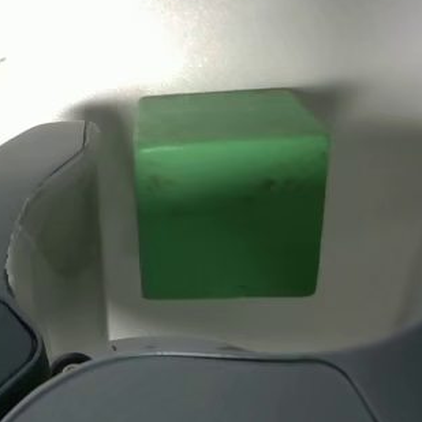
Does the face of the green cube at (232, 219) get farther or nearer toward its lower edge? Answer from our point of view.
farther
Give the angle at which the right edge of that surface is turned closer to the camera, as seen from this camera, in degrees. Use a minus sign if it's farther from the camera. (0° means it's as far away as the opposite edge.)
-7
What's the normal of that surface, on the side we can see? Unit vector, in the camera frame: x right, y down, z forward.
(0.08, 0.42, -0.90)
